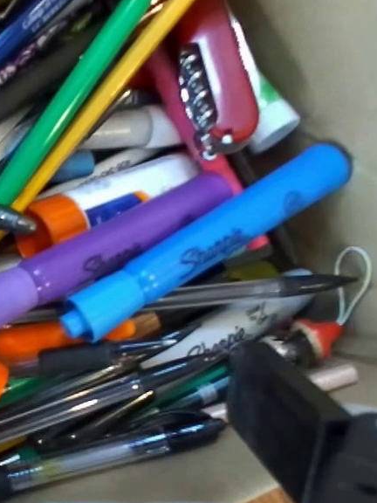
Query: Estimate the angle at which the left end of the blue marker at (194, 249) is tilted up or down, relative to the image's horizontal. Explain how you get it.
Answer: Ends: left (64, 329); right (347, 154)
Result: Down by 32°.
